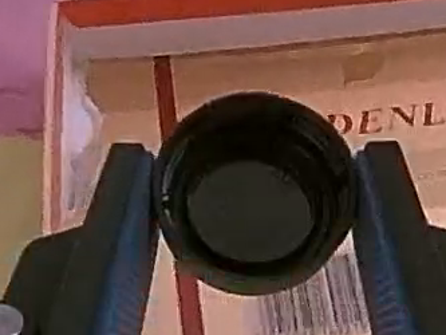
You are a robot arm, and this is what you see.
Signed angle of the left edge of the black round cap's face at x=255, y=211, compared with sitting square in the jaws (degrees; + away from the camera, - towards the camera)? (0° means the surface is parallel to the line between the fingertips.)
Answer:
0
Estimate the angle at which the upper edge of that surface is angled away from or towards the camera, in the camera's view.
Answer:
Away by 1°
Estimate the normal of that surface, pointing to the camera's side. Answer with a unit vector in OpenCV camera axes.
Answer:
[-0.03, -0.07, -1.00]
